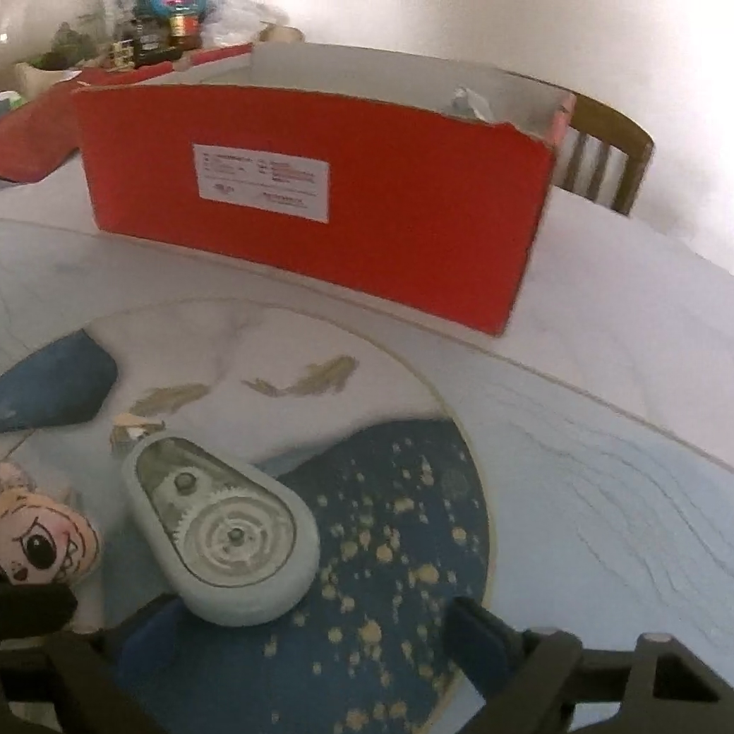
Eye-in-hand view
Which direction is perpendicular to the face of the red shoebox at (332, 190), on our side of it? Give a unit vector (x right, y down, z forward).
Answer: (-0.40, 0.62, -0.67)
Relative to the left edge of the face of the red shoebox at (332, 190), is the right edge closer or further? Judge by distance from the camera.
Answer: Closer
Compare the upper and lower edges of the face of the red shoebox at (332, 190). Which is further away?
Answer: The lower edge
